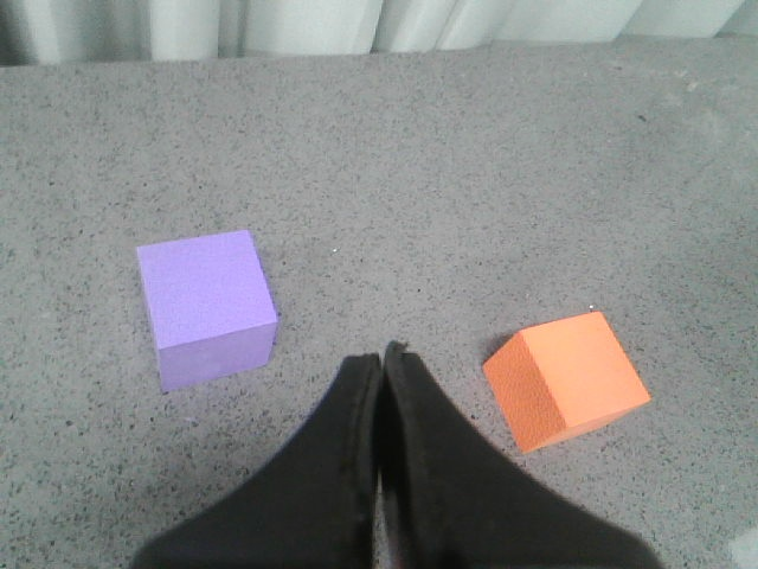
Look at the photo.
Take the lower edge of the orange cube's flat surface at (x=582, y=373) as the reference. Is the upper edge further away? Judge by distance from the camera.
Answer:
Yes
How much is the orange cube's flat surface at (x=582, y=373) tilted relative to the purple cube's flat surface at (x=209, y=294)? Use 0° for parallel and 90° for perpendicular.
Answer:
0 deg
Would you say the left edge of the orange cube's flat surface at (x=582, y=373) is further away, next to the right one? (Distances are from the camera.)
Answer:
No
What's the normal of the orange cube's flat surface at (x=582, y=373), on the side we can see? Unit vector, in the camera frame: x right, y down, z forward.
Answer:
x=0.24, y=-0.50, z=-0.83
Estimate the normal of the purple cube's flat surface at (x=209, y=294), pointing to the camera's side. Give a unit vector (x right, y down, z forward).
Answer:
x=0.24, y=-0.50, z=-0.84
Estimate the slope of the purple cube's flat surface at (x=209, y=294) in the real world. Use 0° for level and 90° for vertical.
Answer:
0 deg
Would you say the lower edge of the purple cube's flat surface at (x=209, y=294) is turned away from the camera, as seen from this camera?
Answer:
No
